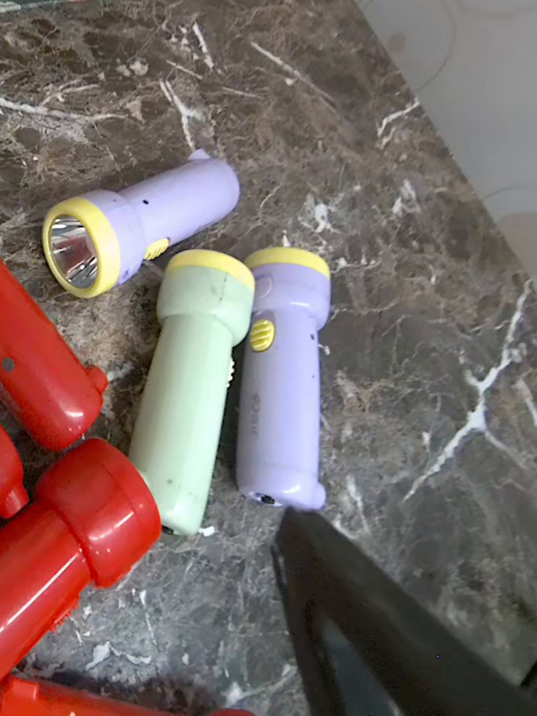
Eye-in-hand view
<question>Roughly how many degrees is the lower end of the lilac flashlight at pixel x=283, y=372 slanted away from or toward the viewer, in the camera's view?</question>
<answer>toward the viewer by 18°</answer>
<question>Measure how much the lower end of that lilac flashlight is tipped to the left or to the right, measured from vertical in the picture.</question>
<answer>to the left by 4°</answer>
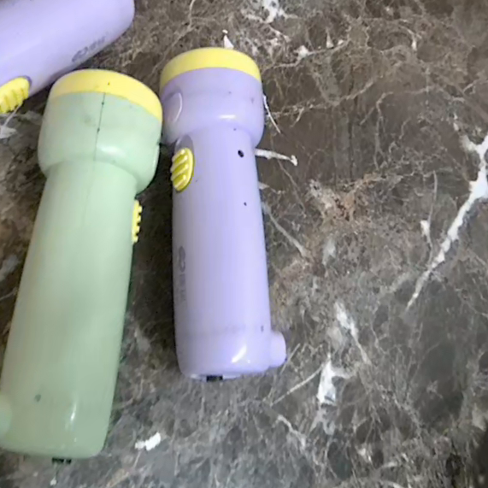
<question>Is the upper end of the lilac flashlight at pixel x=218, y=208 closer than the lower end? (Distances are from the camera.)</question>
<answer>nope</answer>
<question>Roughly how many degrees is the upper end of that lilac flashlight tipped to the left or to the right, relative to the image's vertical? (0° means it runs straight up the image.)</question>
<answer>to the left by 3°</answer>
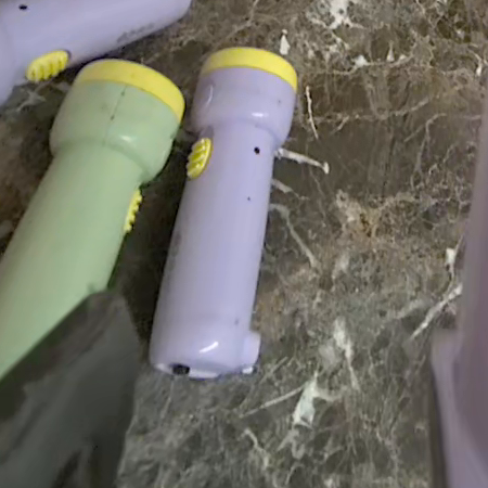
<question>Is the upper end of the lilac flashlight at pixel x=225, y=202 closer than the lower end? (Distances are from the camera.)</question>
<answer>nope</answer>
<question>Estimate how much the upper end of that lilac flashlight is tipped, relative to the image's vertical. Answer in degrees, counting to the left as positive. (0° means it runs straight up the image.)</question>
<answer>-10</answer>
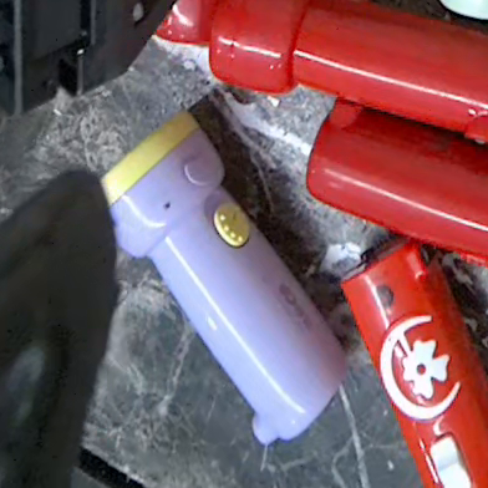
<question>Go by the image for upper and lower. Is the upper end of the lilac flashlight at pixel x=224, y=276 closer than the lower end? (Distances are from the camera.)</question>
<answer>yep</answer>
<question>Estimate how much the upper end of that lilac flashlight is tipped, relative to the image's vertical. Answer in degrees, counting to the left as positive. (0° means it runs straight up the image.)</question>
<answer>35</answer>
